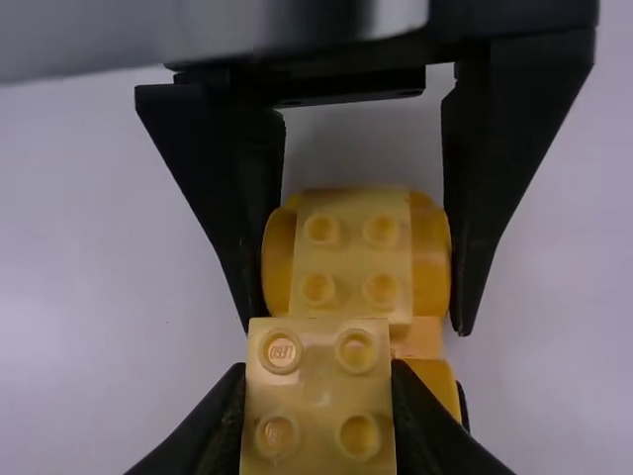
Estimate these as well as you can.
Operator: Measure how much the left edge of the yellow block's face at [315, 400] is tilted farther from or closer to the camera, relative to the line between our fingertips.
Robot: Farther from the camera by 4 deg
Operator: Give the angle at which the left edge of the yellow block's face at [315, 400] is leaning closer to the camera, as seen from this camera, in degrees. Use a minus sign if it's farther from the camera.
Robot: -5
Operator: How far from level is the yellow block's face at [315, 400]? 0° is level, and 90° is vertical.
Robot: 1 deg
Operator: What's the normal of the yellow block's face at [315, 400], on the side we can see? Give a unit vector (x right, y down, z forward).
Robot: [-0.08, -0.36, -0.93]
